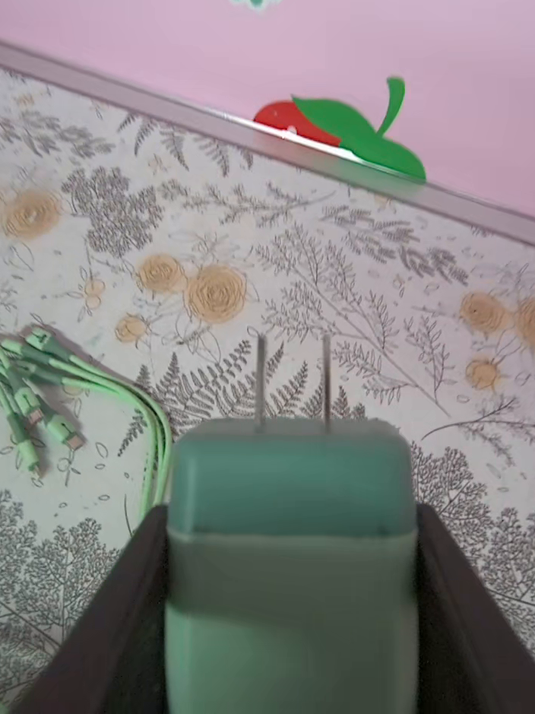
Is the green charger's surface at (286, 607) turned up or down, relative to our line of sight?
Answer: down
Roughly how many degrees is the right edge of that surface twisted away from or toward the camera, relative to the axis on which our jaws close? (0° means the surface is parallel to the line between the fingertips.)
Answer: toward by 2 deg
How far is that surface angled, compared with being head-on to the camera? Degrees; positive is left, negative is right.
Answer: 3
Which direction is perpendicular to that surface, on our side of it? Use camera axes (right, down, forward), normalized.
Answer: [-0.08, 0.17, -0.98]
